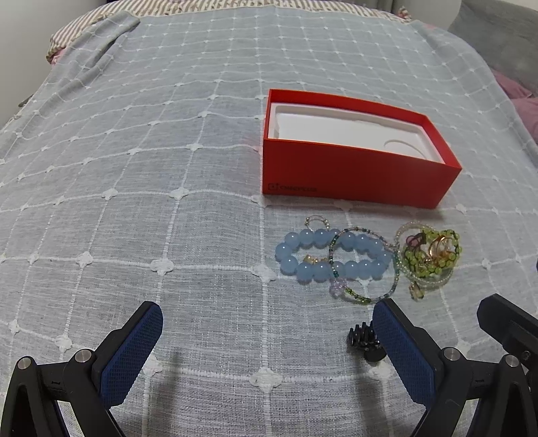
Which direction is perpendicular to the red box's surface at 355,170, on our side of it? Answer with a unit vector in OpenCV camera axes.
[-0.06, 0.78, -0.62]
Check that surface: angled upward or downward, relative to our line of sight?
Downward
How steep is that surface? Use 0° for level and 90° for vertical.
89°
